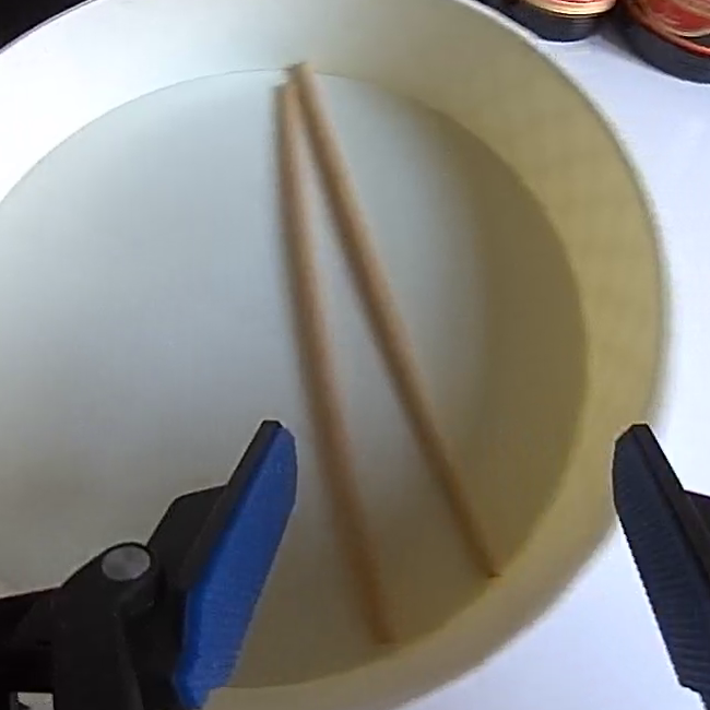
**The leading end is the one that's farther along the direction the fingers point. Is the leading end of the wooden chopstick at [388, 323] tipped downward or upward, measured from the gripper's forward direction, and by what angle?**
45 deg up.

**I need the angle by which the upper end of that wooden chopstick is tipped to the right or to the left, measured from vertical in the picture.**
20 deg left.

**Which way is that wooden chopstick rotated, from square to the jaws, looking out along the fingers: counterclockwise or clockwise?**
CCW.

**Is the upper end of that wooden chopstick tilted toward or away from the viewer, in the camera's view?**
Away.

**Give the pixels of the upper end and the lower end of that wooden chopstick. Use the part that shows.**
[297, 64] and [488, 579]

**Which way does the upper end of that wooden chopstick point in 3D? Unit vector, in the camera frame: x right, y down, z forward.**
(-0.29, -0.87, 0.39)

